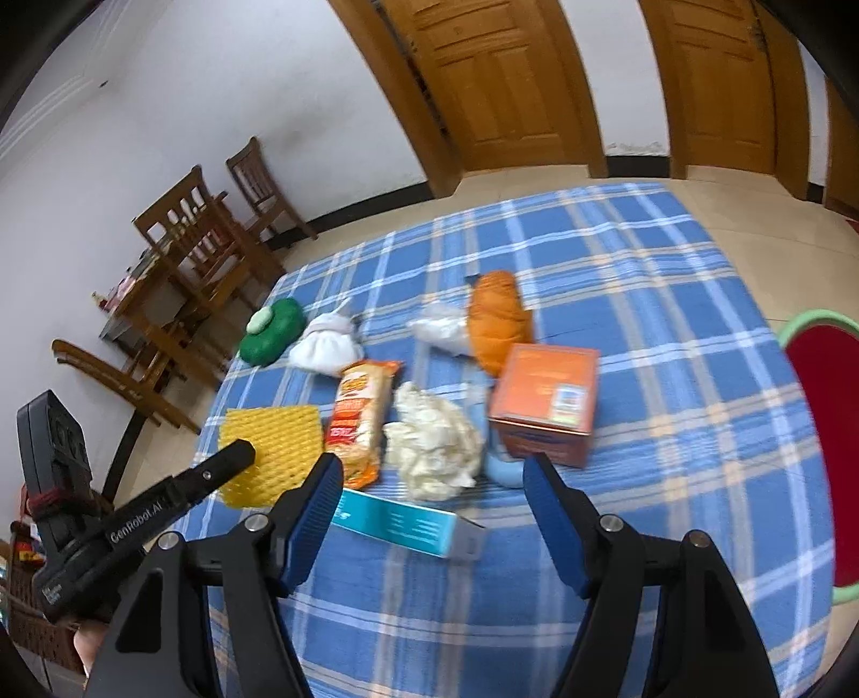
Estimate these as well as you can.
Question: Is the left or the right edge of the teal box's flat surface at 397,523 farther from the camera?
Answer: Left.

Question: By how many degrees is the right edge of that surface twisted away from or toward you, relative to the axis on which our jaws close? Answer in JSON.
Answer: {"direction": "toward", "degrees": 25}

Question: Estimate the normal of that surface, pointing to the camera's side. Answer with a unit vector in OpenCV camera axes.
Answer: (-0.42, -0.51, -0.75)

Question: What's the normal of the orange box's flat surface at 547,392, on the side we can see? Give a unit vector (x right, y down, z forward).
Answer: (-0.37, -0.58, -0.73)

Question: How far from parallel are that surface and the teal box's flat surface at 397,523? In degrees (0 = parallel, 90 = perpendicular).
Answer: 5 degrees.

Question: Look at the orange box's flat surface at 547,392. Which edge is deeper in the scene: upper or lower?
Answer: Upper.

